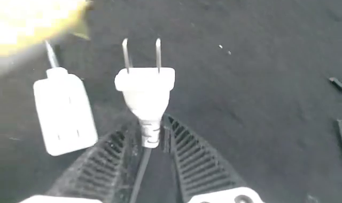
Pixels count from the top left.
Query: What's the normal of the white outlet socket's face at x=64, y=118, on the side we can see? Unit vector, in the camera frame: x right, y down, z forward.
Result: x=0.16, y=-0.09, z=-0.98
